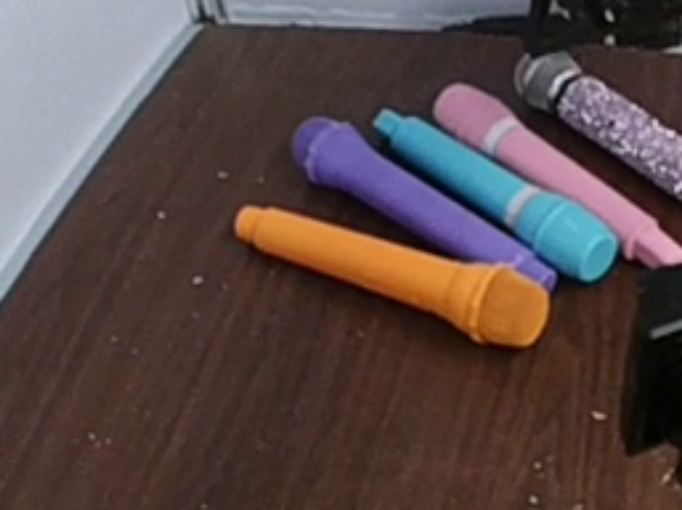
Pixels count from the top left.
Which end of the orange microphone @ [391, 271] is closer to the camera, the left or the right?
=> the right end
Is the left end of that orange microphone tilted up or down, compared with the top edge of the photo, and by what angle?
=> up by 19°
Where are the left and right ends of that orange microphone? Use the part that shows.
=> [236, 219] and [545, 323]
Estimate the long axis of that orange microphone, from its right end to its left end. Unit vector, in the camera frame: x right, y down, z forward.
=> [-0.77, -0.26, 0.59]
